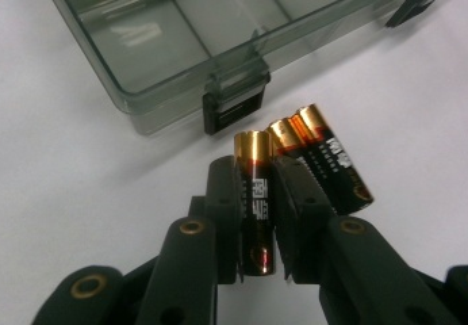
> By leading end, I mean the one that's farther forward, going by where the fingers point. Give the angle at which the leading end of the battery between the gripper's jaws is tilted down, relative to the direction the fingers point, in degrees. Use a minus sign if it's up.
-63
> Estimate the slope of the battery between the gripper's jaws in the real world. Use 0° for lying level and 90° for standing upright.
3°
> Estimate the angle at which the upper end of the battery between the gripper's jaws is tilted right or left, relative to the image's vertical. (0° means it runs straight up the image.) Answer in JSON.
{"direction": "left", "degrees": 3}
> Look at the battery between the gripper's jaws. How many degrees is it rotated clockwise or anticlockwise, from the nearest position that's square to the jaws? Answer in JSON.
{"direction": "anticlockwise", "degrees": 2}
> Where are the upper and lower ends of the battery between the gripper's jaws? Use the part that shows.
(251, 131) and (259, 275)
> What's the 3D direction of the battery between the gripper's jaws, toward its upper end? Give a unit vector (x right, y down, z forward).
x=-0.04, y=-0.99, z=0.16
